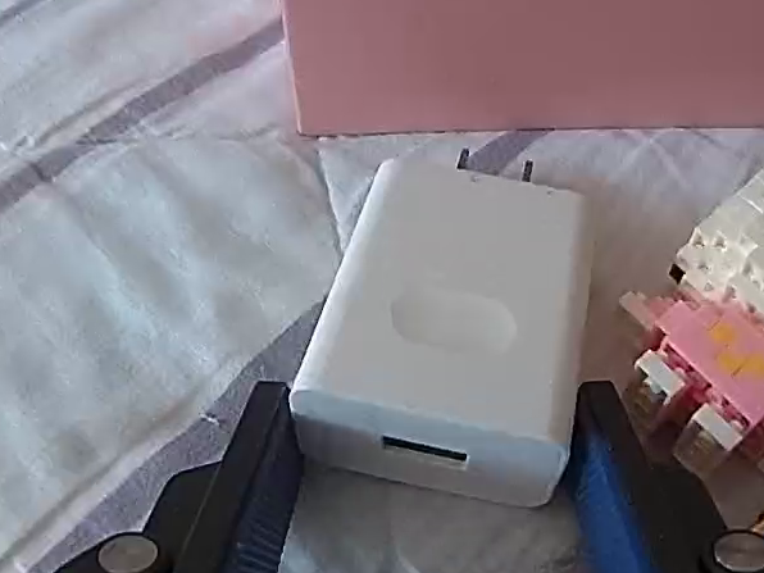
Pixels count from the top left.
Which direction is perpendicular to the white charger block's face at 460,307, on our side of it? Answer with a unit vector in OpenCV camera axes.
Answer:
x=-0.02, y=-0.60, z=-0.80
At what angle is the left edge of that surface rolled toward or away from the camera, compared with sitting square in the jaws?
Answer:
Toward the camera by 1°.
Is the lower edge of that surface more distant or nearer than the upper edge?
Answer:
Nearer.
